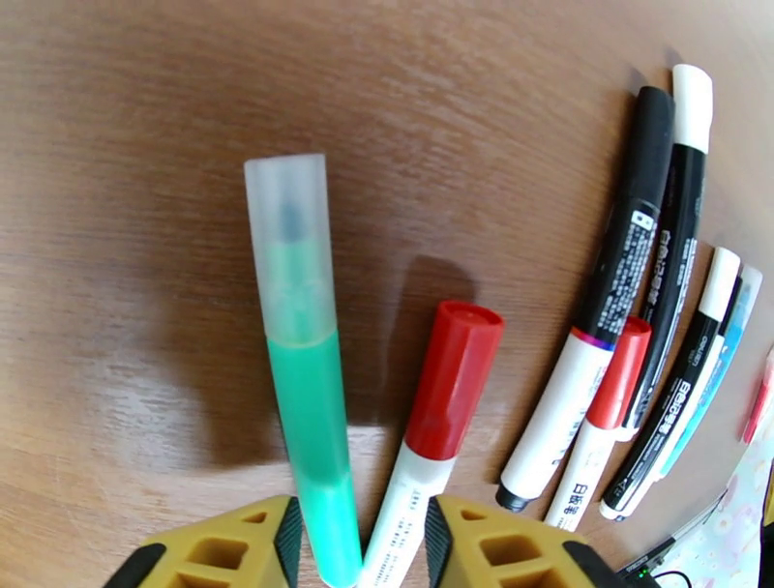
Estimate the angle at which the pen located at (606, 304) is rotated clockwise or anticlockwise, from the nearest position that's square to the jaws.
Clockwise by 16°.
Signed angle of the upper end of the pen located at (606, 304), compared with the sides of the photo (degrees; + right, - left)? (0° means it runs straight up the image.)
20
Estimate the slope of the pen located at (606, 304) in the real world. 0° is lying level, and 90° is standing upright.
1°.
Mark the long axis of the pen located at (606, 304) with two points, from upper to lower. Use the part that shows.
(657, 88) and (505, 508)
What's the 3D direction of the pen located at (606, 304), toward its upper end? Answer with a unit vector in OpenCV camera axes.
x=0.29, y=-0.93, z=-0.22
